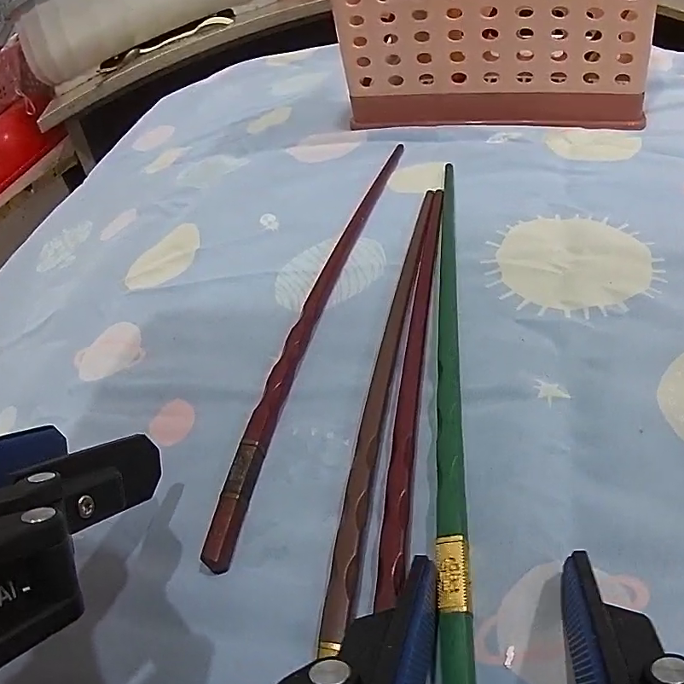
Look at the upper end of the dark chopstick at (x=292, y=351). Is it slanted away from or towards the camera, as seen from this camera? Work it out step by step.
Ends: upper (x=403, y=144); lower (x=210, y=571)
Axis, lower to upper (right, down, forward): [0.28, -0.71, 0.65]
Result: away from the camera
